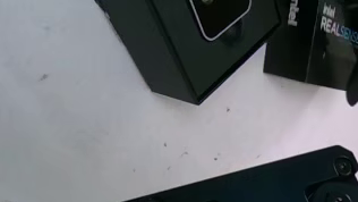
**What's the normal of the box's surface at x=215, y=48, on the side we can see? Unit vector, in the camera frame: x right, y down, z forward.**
x=0.66, y=0.14, z=-0.73

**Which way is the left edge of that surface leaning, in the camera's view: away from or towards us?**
towards

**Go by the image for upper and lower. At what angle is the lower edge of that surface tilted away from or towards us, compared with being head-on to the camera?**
8 degrees away

